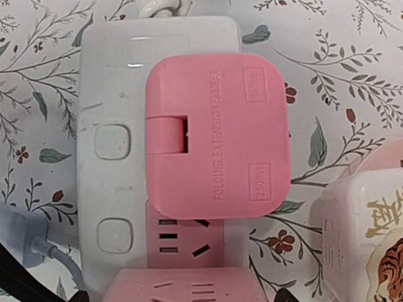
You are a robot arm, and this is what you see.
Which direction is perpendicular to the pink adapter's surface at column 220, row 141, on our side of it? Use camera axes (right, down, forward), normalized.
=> [-0.02, -0.09, -1.00]
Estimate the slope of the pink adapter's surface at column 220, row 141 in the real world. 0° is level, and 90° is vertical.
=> 11°
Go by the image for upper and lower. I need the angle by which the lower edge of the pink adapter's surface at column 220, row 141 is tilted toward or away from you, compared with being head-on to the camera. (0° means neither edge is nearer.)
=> 7° toward me
